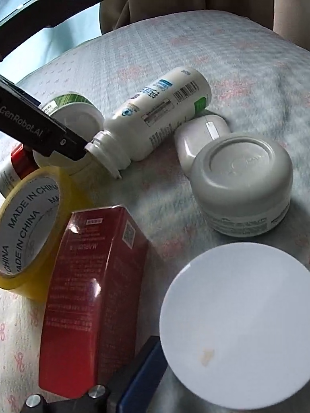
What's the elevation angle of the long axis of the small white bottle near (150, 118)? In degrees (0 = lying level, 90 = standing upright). 9 deg.
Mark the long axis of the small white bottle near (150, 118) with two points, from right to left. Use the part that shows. (204, 78) and (101, 165)
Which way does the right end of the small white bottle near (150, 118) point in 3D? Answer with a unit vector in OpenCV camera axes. x=0.67, y=-0.74, z=0.04
